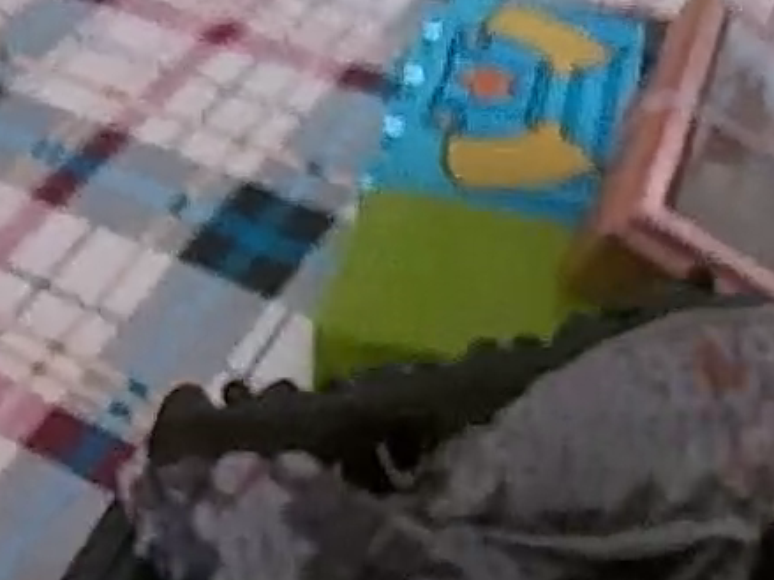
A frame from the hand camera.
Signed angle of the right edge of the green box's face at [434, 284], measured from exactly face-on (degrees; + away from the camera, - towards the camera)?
5
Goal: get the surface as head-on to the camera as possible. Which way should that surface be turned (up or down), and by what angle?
turn it 41 degrees down
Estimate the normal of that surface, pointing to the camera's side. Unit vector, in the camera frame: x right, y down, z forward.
x=0.03, y=-0.65, z=-0.76
